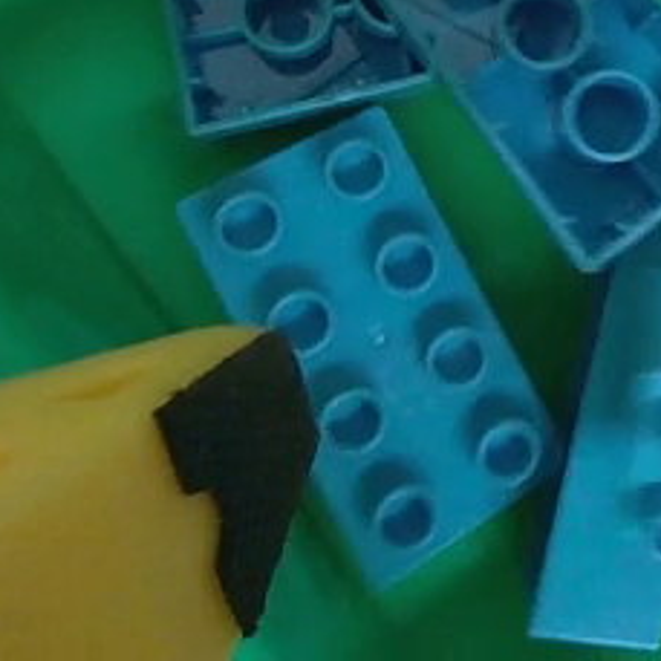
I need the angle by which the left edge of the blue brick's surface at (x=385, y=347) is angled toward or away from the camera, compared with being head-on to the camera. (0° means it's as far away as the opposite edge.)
0 deg.
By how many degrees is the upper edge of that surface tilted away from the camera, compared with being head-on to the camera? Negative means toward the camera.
-4
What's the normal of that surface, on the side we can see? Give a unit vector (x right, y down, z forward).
(-0.03, 0.05, -1.00)
